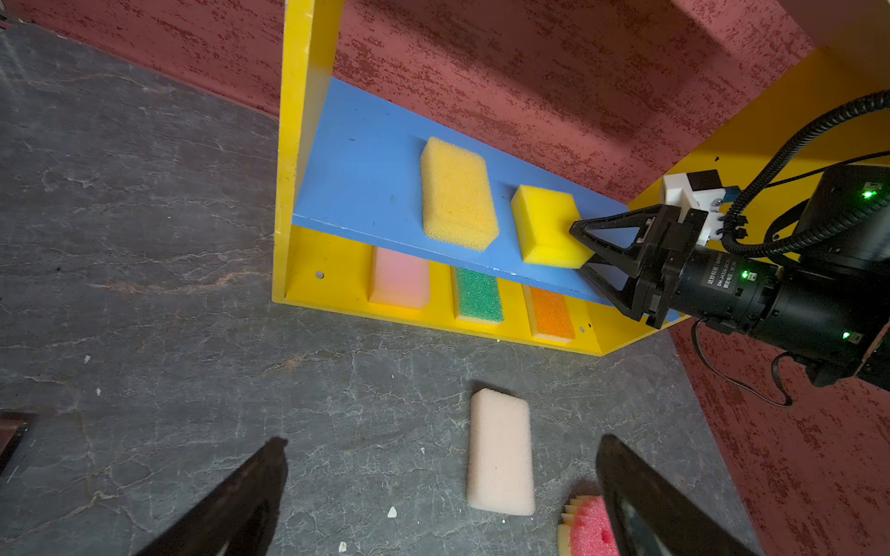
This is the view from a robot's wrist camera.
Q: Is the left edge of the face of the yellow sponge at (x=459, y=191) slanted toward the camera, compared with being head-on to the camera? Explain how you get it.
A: Normal (right, down, forward): [0.42, -0.51, -0.75]
Result: Yes
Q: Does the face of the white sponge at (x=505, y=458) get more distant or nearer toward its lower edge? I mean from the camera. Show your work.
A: Normal (right, down, forward): [0.40, -0.52, -0.76]
Result: Nearer
